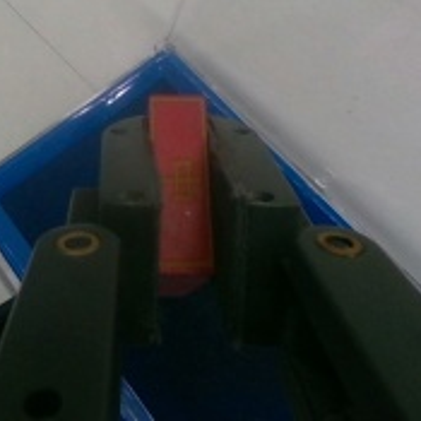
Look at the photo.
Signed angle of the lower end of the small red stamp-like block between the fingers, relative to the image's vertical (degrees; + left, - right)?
-3
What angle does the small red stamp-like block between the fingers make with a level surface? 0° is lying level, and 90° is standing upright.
4°.
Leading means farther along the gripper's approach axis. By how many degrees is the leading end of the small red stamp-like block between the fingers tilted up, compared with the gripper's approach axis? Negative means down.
42
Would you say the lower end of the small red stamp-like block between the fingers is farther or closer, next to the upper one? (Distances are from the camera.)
Closer.
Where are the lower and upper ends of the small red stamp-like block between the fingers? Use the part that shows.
(189, 294) and (179, 95)
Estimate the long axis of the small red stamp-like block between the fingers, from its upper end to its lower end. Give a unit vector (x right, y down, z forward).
[0.06, 0.93, -0.36]
